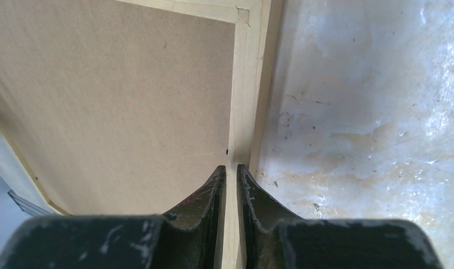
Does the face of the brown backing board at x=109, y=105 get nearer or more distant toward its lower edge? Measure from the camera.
more distant
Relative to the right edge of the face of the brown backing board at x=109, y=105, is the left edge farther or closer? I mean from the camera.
farther
